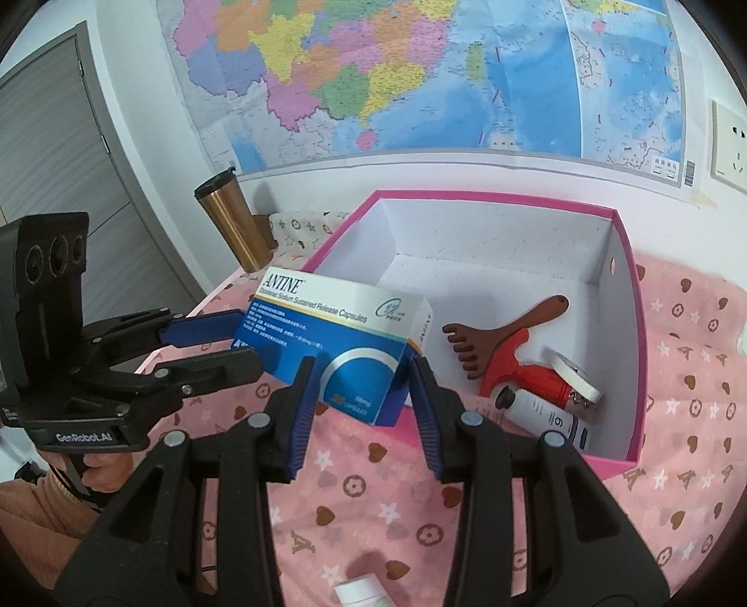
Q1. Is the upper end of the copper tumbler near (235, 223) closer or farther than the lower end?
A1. Closer.

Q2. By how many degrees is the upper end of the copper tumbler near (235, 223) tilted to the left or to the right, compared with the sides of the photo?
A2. Left by 30 degrees.

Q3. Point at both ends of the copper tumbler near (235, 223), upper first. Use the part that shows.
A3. (210, 178) and (262, 268)

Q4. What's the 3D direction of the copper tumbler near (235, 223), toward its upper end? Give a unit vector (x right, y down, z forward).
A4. (-0.24, -0.66, -0.71)

